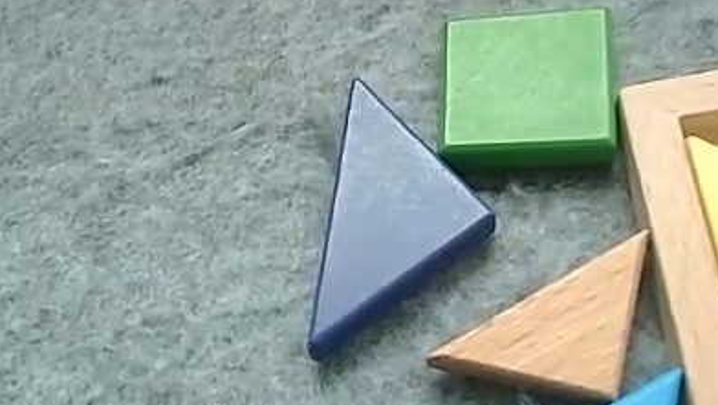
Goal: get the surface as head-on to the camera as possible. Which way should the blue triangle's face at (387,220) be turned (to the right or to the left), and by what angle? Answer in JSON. {"turn": "right", "degrees": 7}
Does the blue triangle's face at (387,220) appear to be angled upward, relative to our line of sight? Yep.
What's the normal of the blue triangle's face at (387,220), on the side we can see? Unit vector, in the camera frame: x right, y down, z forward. [-0.14, -0.47, -0.87]
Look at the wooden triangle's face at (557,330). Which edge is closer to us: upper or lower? Lower.
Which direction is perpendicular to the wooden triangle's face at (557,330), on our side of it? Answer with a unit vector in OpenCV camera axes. [-0.15, -0.48, -0.87]
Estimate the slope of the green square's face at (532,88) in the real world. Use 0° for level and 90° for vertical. 0°.
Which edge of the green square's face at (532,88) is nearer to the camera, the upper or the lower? Lower.
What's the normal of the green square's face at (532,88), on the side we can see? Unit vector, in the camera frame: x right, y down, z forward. [-0.16, -0.48, -0.86]
